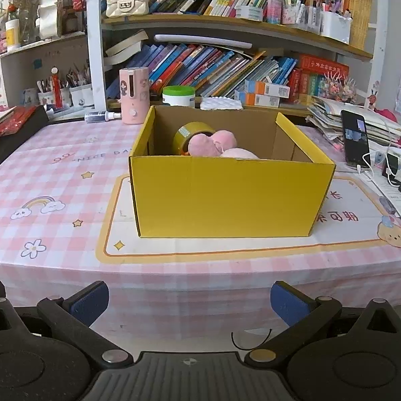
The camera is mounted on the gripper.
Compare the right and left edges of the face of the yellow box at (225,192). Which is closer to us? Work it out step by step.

Normal (right, down, forward): (0.07, 0.59, -0.80)
Result: left

